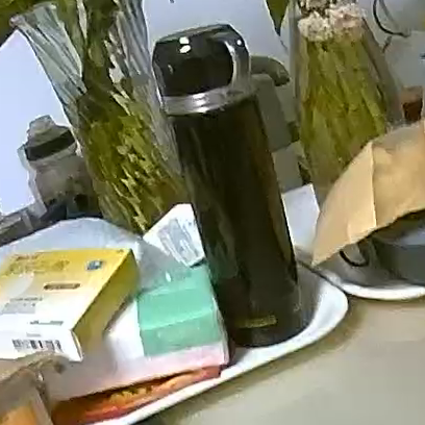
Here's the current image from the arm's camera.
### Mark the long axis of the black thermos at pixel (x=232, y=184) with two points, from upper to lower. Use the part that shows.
(x=189, y=29) and (x=274, y=343)

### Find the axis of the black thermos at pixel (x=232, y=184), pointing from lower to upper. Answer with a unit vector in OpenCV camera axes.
(-0.26, -0.92, -0.31)

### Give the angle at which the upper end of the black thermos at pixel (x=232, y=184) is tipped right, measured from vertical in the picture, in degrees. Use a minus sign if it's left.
-15

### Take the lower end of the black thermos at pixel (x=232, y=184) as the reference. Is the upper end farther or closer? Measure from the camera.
closer

